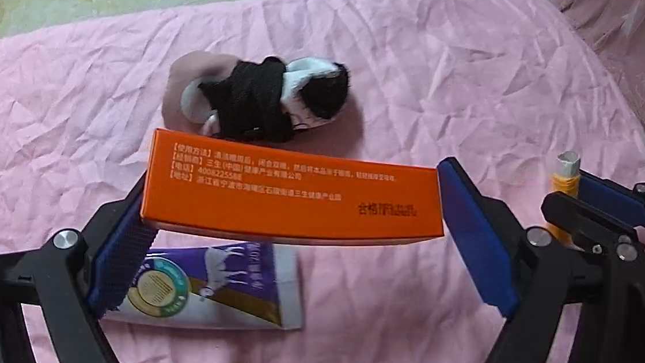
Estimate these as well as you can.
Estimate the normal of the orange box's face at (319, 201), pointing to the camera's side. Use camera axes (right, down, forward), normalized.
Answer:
x=0.39, y=-0.21, z=-0.90
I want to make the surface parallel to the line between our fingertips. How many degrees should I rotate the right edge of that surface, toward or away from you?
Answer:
Turn it toward me by 19°.
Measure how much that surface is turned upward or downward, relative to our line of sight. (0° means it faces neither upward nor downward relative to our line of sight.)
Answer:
Up by 10°.
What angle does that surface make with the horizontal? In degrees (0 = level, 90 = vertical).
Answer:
17°.
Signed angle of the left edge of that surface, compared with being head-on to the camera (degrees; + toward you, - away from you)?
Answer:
23
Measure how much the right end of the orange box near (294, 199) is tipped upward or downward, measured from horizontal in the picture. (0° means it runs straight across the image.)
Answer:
Down by 6°.
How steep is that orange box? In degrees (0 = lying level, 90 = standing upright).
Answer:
14°.
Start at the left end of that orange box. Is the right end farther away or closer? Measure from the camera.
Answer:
Farther away.
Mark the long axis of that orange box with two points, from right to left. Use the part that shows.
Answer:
(445, 205) and (146, 176)
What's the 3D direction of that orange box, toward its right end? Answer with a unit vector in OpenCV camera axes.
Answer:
x=0.92, y=0.10, z=0.37
